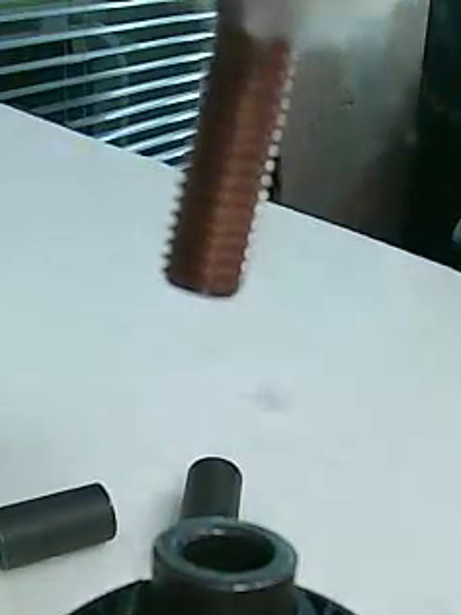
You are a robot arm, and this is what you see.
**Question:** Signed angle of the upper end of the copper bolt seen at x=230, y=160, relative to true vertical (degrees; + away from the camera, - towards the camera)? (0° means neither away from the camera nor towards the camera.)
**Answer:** 14

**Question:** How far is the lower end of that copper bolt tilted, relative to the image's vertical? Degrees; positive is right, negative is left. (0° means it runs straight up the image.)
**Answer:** -12

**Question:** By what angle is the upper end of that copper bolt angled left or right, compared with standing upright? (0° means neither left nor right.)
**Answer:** Right by 4°.

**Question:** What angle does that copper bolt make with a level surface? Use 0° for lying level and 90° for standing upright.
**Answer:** 75°.

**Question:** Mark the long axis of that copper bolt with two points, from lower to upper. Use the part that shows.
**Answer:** x=202, y=293 and x=260, y=13

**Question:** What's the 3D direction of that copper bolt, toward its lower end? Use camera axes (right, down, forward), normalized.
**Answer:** (-0.22, 0.95, 0.21)

